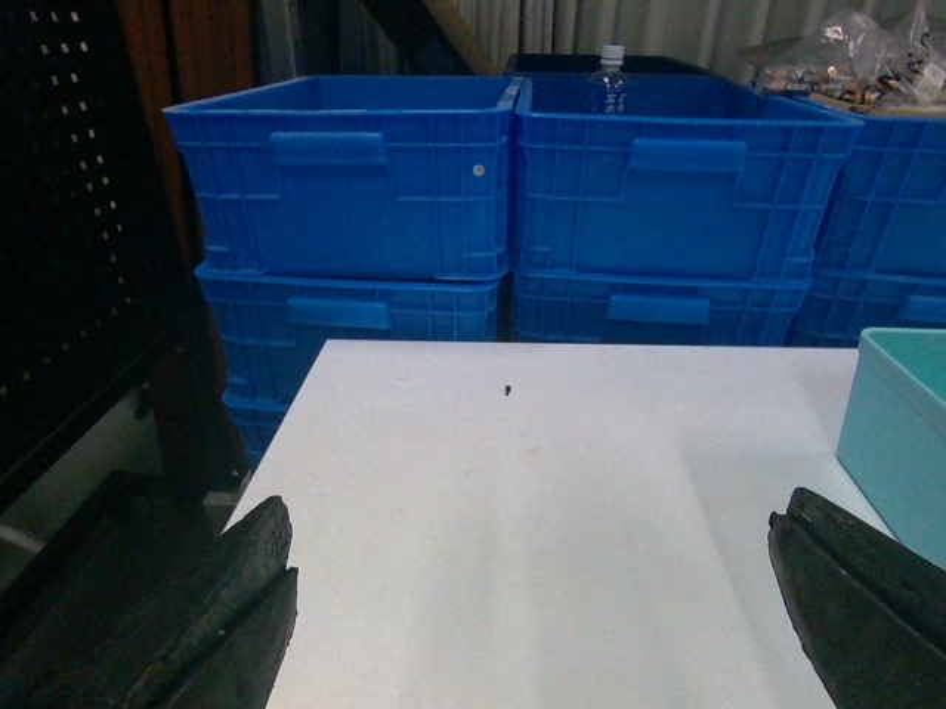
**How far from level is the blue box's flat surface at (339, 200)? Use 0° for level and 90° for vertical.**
89 degrees.

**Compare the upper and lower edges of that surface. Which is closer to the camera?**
The upper edge.

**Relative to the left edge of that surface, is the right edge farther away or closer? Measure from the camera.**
Closer.

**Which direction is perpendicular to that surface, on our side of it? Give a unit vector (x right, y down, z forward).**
x=-0.10, y=0.52, z=-0.85

